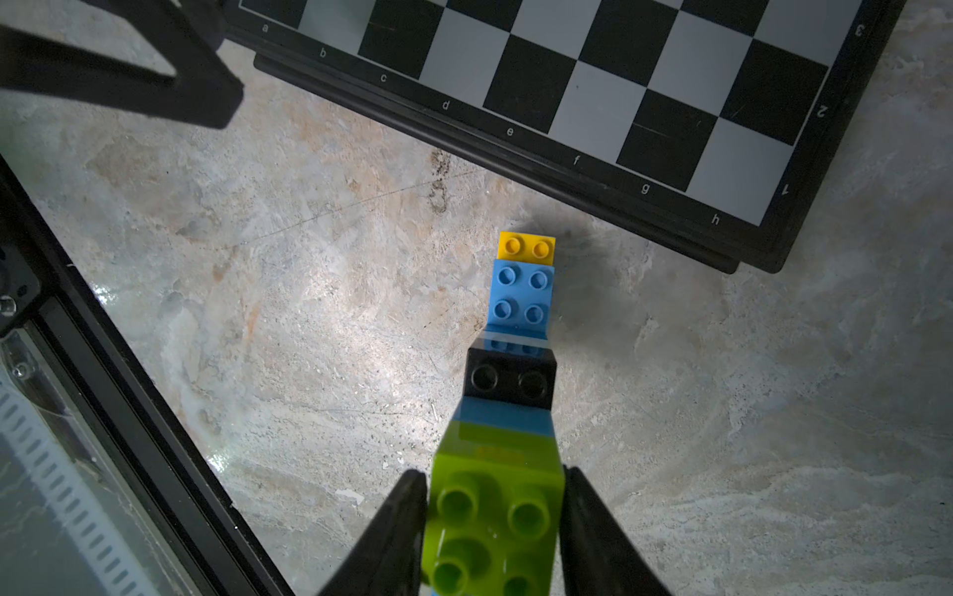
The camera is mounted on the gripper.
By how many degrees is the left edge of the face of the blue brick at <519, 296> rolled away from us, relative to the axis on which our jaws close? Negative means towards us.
6
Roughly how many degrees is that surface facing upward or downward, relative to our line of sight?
6° downward
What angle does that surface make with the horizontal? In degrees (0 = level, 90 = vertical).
1°
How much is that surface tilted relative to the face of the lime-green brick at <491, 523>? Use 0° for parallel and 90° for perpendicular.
10°
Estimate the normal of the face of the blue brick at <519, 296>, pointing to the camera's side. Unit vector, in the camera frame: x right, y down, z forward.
(-0.13, 0.11, -0.99)
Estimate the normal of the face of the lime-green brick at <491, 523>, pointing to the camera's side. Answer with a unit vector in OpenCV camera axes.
(-0.06, -0.06, -1.00)
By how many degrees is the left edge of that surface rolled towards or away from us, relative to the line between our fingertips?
2° away from us
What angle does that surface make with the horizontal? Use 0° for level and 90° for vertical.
9°
